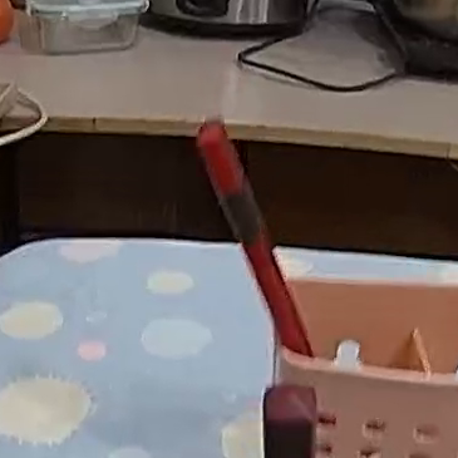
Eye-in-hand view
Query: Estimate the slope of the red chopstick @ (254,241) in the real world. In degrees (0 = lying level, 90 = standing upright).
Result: 66 deg.
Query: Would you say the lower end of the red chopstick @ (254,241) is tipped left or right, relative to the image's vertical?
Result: Right.
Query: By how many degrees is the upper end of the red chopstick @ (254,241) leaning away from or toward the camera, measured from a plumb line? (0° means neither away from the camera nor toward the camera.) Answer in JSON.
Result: {"direction": "none", "degrees": 0}
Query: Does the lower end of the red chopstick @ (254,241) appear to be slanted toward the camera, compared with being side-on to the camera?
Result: No.
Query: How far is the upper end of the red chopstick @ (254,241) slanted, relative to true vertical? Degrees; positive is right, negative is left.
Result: -24
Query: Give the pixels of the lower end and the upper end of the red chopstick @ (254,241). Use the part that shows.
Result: (305,359) and (203,122)
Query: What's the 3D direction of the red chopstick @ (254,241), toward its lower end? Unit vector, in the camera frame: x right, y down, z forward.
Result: x=0.37, y=0.82, z=0.43
